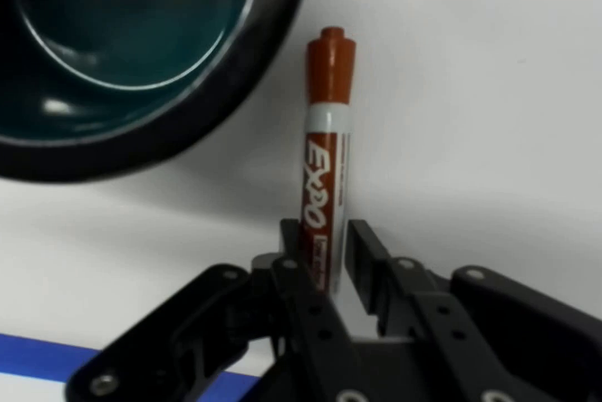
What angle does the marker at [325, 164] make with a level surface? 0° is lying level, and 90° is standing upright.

12 degrees

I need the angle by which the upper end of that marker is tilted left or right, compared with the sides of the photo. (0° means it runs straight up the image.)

Right by 3 degrees

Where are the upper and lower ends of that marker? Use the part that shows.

[333, 26] and [317, 293]

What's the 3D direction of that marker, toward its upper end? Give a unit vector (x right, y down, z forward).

[0.05, -0.99, -0.11]

